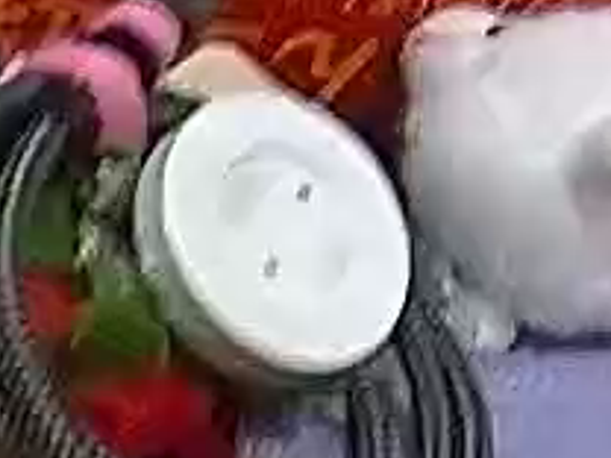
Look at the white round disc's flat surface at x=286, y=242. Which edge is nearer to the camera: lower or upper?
Lower.
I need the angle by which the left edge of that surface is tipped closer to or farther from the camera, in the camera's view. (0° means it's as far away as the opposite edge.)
33° closer.
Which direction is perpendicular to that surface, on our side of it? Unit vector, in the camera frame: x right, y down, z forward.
[0.52, -0.35, -0.78]
